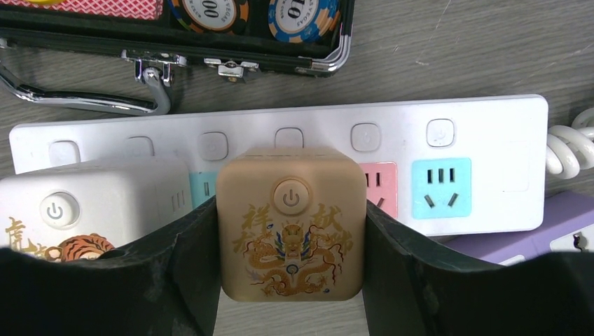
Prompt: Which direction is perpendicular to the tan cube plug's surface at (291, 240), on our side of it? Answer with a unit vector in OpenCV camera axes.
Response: x=0.00, y=0.08, z=-1.00

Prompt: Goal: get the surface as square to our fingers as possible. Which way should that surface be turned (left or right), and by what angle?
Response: turn it 1° left

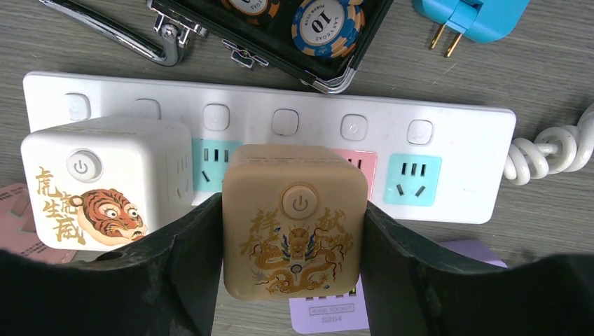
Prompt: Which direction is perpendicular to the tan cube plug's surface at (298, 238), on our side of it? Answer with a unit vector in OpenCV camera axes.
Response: x=0.13, y=0.22, z=-0.97

